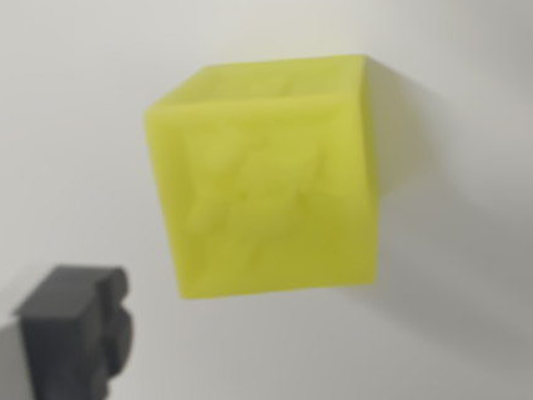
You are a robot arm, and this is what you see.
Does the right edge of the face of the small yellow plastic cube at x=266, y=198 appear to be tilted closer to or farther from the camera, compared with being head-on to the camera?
closer to the camera
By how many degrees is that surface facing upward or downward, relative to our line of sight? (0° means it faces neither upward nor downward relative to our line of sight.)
22 degrees downward
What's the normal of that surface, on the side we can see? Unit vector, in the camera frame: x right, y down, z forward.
(-0.19, 0.37, -0.91)
